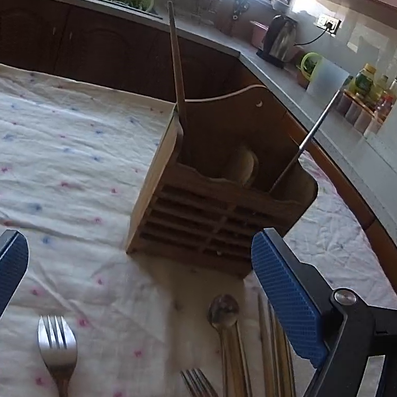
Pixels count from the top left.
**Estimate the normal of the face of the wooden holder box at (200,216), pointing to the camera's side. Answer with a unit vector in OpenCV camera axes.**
x=0.08, y=0.66, z=-0.75

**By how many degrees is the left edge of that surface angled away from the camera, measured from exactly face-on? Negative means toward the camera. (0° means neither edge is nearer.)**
-7

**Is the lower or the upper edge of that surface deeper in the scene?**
lower

